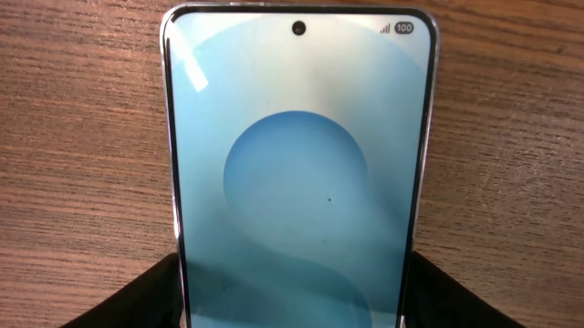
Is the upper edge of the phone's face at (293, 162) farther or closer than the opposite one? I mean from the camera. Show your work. Normal (right, down, forward): x=0.02, y=0.24, z=-0.97
Result: Closer.
